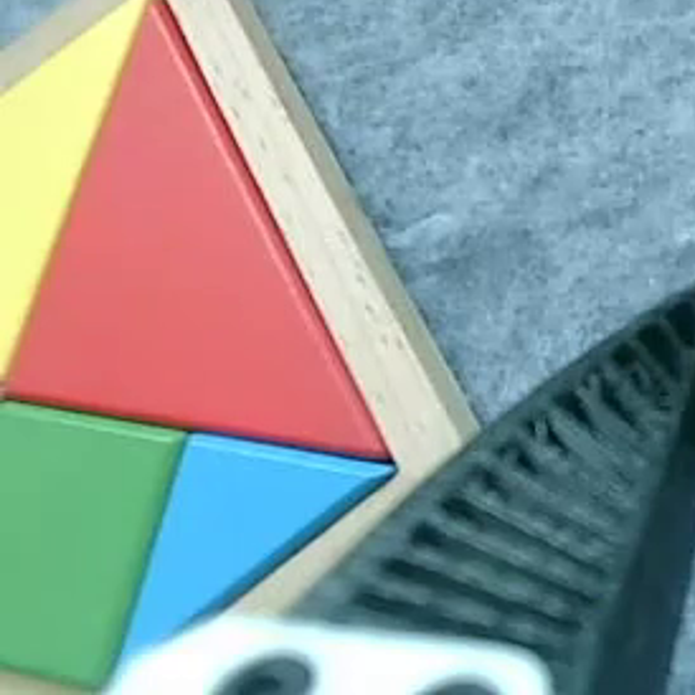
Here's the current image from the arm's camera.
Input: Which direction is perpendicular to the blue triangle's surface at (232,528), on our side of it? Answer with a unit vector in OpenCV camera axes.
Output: (-0.56, -0.16, -0.81)
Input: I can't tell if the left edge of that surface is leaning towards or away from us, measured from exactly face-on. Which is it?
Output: away from us
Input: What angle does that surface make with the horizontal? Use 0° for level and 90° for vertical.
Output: 2°
